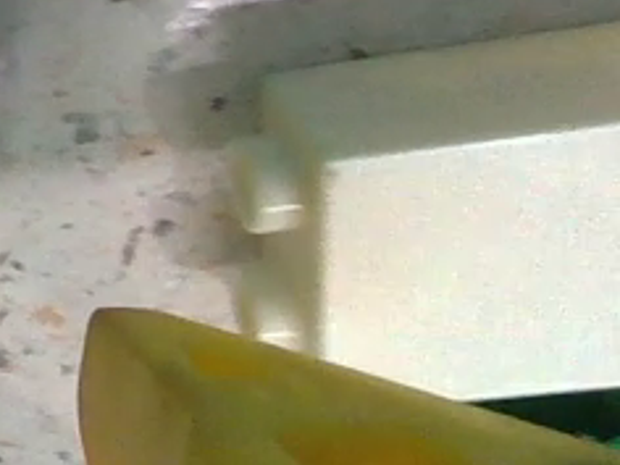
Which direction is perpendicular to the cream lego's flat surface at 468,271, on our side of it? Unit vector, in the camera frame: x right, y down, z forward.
(0.34, 0.60, -0.72)
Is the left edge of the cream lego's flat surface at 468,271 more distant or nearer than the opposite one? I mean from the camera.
Nearer.
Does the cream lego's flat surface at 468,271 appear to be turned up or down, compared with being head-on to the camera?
Down.
